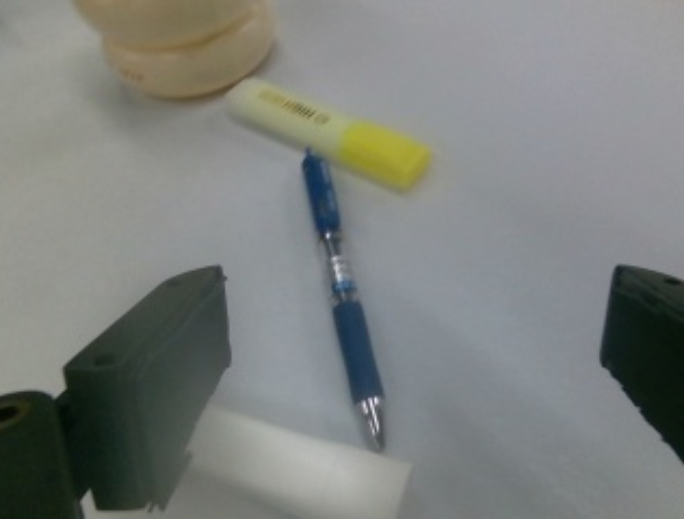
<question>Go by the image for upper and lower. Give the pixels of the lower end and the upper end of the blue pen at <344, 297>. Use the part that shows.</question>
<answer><379, 451> and <310, 149></answer>
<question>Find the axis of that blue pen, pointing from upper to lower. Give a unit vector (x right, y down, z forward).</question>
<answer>[0.19, 0.80, -0.56]</answer>
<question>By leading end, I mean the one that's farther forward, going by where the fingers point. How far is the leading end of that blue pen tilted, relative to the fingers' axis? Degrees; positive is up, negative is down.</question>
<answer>38</answer>
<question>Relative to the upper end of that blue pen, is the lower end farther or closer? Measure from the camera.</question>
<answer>closer</answer>
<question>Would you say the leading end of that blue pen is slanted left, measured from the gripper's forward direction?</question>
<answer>yes</answer>
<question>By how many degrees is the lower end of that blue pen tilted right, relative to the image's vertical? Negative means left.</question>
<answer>13</answer>
